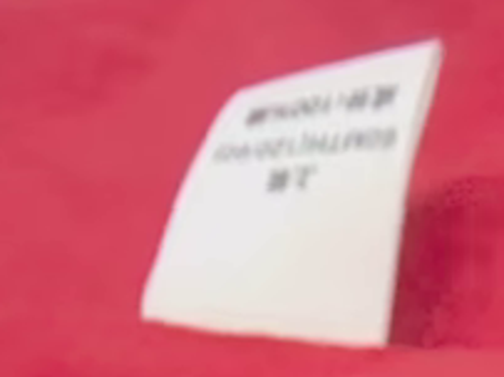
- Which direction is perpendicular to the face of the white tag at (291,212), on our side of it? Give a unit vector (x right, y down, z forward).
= x=-0.53, y=-0.51, z=-0.68
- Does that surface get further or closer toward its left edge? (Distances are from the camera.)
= Further.
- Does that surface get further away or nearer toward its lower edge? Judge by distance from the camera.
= Nearer.
